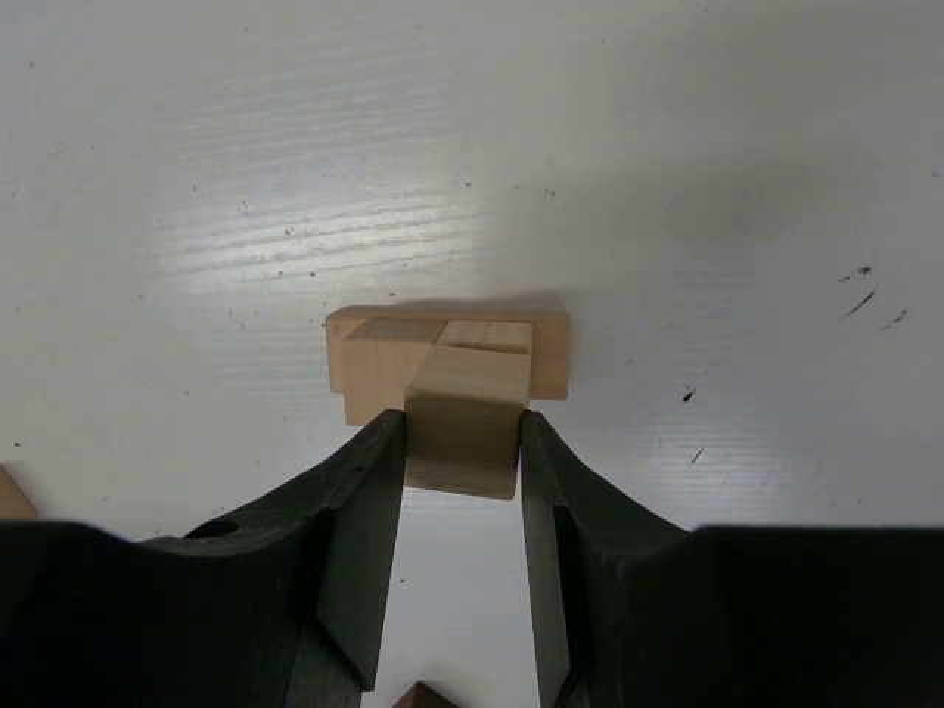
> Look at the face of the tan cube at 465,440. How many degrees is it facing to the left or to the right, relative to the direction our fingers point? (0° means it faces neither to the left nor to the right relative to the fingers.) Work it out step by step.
Normal (right, down, forward): (-0.09, 0.24, -0.97)
Fingers: (0.02, -0.77, 0.64)
Result: left by 4°
